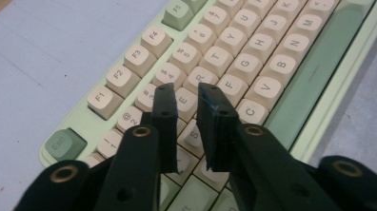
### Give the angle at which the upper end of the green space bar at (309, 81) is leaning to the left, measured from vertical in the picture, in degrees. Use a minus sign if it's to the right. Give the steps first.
Ends: upper (356, 4); lower (273, 142)
Result: -31

